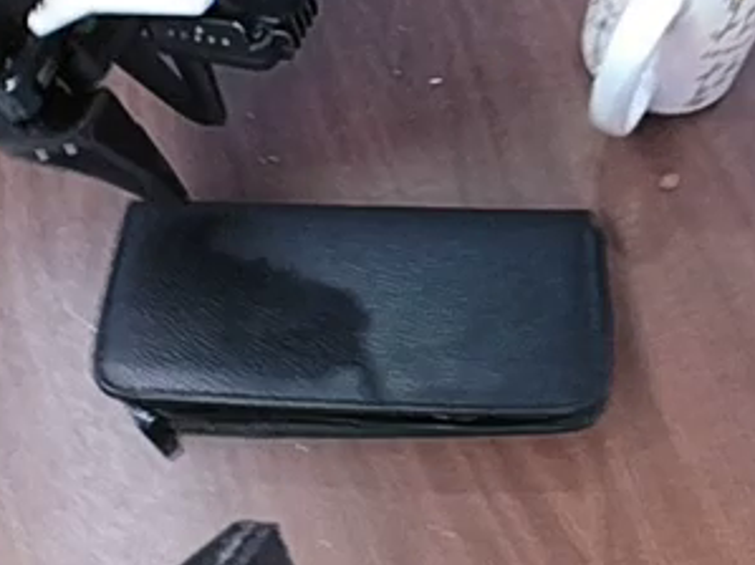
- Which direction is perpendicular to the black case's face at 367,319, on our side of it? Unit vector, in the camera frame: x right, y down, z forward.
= (-0.06, -0.44, -0.89)
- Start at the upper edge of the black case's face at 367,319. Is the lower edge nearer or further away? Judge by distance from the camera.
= nearer
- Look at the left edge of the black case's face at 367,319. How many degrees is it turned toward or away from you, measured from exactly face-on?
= 5 deg away from me
